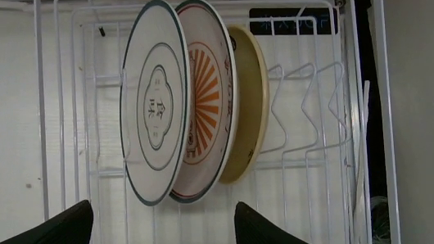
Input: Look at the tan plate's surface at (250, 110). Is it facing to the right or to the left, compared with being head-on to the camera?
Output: to the left
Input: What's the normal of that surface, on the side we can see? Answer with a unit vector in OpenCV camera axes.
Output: x=-0.95, y=-0.05, z=-0.31
